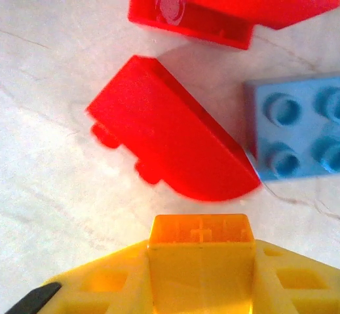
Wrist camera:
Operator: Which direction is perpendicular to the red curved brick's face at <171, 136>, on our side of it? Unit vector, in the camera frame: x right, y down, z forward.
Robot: [-0.08, 0.34, -0.94]
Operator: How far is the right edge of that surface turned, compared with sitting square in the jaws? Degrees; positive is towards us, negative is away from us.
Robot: -1
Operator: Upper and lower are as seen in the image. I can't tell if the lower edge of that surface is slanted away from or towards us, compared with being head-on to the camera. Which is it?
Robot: Away.
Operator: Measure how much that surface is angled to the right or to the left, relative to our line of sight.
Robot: 5 deg left.
